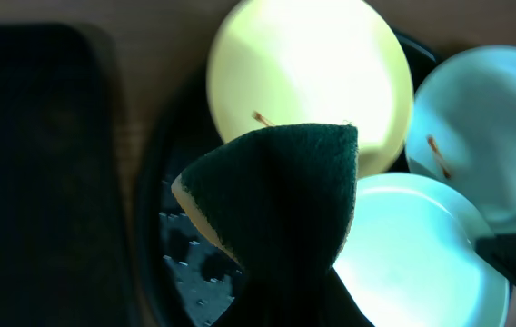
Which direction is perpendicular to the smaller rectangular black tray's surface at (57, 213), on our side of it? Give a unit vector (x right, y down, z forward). x=0.13, y=-0.14, z=-0.98
